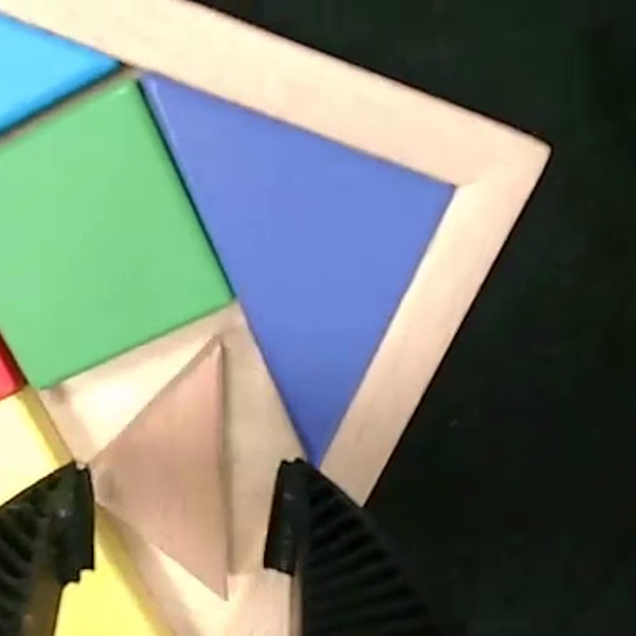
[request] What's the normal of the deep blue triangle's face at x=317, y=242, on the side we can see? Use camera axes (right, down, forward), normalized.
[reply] x=0.17, y=0.26, z=-0.95
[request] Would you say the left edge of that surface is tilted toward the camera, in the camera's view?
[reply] Yes.
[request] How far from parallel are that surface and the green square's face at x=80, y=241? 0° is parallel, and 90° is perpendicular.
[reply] 1°.
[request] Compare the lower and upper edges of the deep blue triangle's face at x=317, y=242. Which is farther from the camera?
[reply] The lower edge.
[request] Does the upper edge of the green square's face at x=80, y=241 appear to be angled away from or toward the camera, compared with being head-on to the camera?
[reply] Toward the camera.
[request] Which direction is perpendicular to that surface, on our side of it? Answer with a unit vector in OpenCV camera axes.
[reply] x=0.17, y=0.25, z=-0.95
